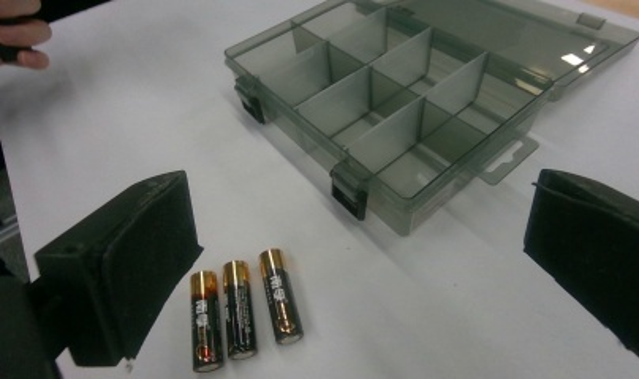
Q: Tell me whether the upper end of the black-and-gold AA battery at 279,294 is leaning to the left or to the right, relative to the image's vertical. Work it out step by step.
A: Ends: upper 269,249; lower 290,342
Result: To the left
